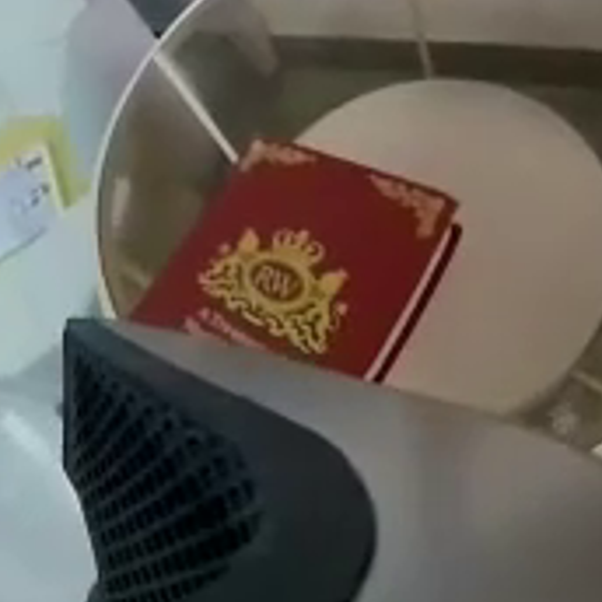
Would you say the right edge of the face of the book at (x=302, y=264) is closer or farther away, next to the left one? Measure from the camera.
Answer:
closer
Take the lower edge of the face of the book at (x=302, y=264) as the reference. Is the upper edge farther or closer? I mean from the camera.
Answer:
farther
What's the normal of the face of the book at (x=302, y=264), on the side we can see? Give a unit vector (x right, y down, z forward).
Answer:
[-0.27, -0.29, -0.92]
